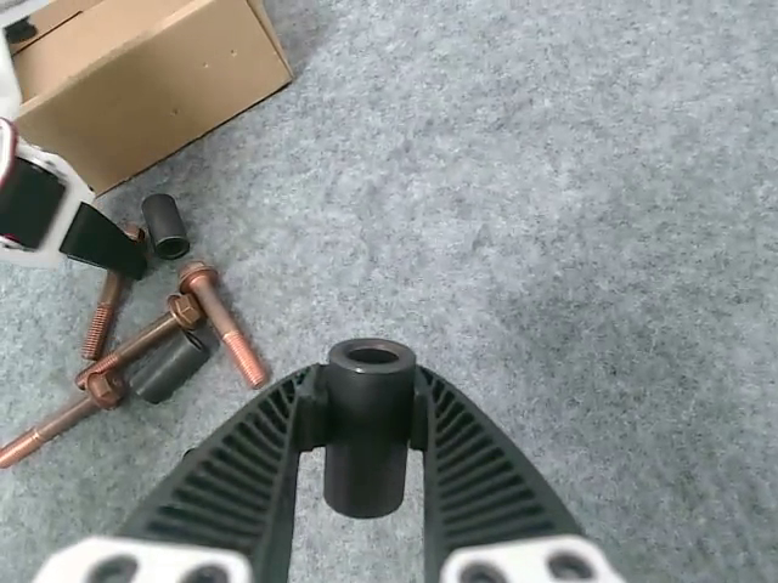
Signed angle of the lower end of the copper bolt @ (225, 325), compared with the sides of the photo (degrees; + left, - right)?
-31
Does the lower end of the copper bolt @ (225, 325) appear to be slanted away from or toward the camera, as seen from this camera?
toward the camera
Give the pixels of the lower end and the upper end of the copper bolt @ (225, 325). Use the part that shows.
(261, 384) and (188, 263)
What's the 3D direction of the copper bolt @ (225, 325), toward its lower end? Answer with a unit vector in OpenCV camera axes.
x=0.56, y=0.72, z=-0.41
